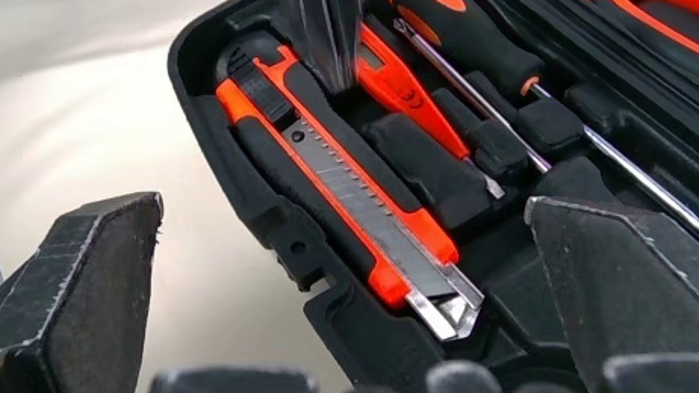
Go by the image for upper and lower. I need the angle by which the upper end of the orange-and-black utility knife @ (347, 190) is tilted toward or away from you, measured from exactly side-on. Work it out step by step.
Ends: upper (228, 49); lower (468, 334)
Axis, lower to upper (right, down, forward): (-0.57, -0.68, 0.47)
Result: 31 degrees away from me.
